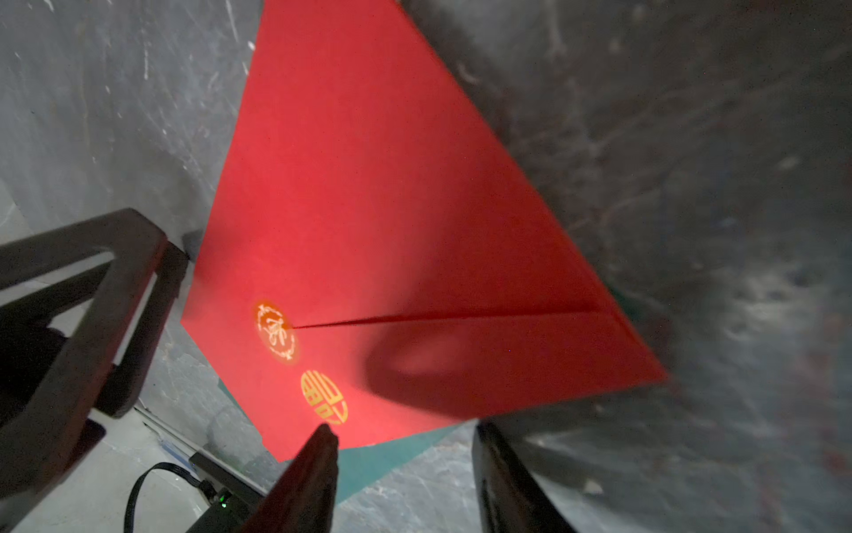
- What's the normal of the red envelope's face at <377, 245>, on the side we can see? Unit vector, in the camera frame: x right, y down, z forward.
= x=-0.44, y=0.41, z=-0.80
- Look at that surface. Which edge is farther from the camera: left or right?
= the left edge
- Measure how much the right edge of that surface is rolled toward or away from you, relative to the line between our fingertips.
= toward me by 28 degrees
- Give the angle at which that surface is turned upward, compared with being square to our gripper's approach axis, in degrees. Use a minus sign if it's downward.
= -2
